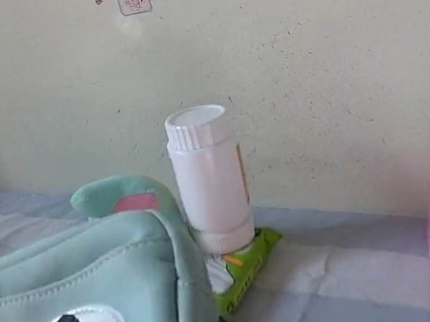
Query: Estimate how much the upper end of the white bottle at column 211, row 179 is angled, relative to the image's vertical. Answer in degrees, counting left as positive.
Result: 13
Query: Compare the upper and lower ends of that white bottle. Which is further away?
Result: lower
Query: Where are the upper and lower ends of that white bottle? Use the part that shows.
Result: column 194, row 106 and column 227, row 253
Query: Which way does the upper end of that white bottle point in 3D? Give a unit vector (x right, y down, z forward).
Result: [-0.21, -0.93, -0.29]
